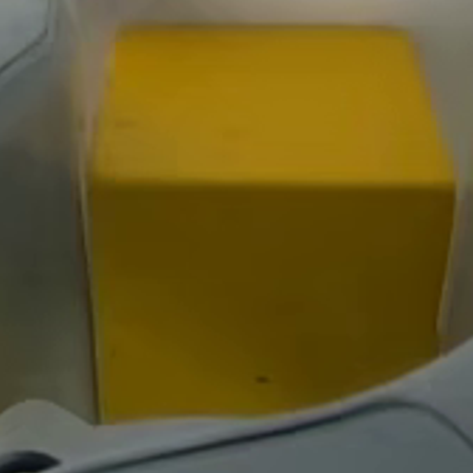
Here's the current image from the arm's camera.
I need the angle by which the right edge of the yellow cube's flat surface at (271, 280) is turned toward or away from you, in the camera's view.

3 degrees away

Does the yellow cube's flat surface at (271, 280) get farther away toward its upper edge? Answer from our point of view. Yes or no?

No

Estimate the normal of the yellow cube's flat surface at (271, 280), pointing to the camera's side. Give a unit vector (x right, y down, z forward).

(0.02, 0.48, -0.88)

